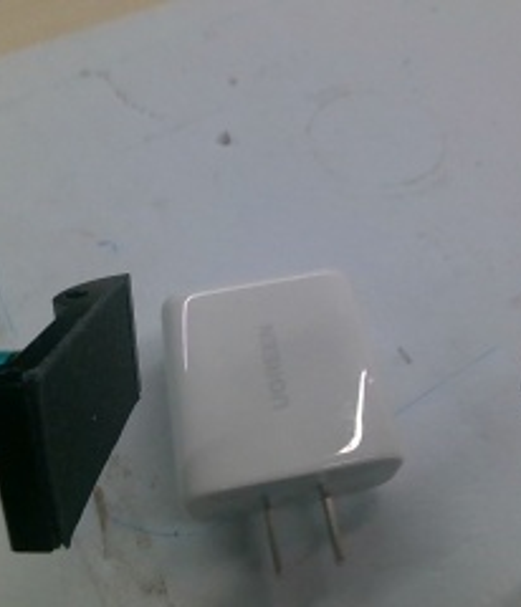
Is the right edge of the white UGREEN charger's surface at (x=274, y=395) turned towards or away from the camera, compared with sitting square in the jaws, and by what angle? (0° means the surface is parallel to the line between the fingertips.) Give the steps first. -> Normal (right, down, forward): [-0.04, -0.51, -0.86]
Line between the fingertips: [1.00, 0.00, -0.04]
Result: 0 degrees
